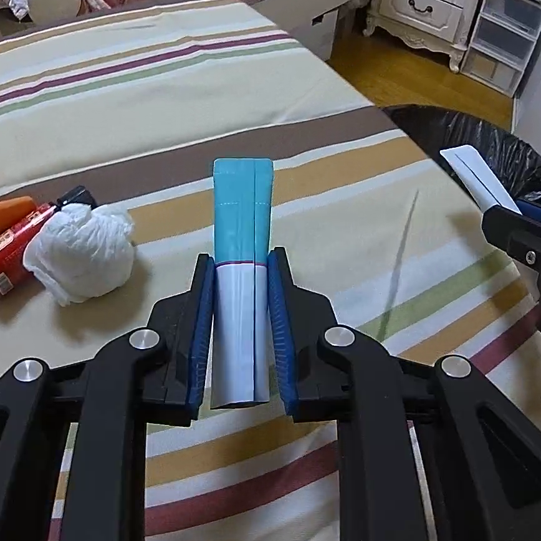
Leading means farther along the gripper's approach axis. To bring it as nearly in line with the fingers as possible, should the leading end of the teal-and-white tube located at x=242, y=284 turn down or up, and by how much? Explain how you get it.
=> Ends: upper x=243, y=157; lower x=241, y=409
Axis, lower to upper (right, down, forward): x=-0.03, y=-0.92, z=0.40
Fingers: x=-0.08, y=-0.50, z=0.86
Result: Turn it down by 36 deg
